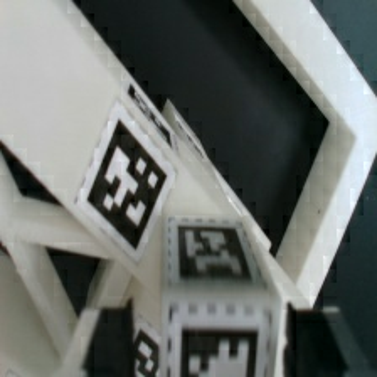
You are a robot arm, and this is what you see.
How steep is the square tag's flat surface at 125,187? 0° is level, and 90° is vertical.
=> 1°
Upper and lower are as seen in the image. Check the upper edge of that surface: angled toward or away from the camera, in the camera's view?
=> Toward
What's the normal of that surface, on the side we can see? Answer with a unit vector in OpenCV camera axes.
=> [0.16, 0.32, -0.94]
